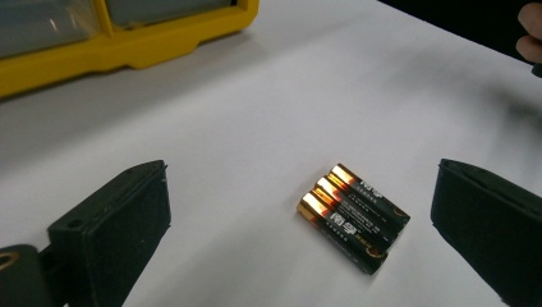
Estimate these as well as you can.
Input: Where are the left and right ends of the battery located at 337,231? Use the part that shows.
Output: 301,199 and 378,267
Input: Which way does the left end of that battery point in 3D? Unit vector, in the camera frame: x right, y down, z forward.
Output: [-0.70, -0.59, 0.39]
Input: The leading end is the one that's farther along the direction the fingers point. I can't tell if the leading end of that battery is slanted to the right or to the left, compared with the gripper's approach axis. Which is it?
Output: to the left
